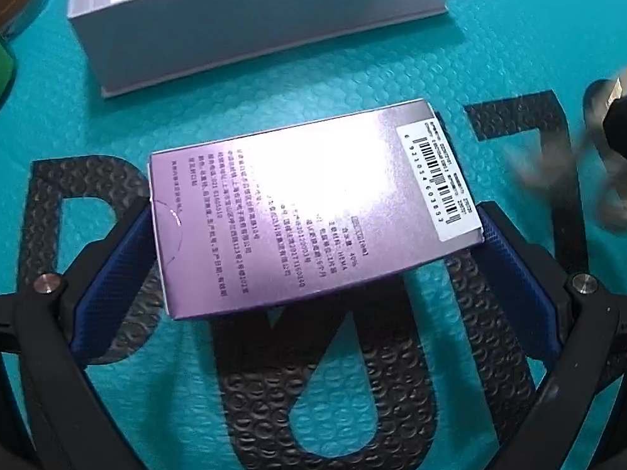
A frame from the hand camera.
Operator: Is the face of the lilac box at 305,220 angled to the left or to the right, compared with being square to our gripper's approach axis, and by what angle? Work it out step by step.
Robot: Normal (right, down, forward): x=0.04, y=-0.15, z=-0.99
Fingers: x=-0.01, y=-0.59, z=0.80
Result: 2° to the right.
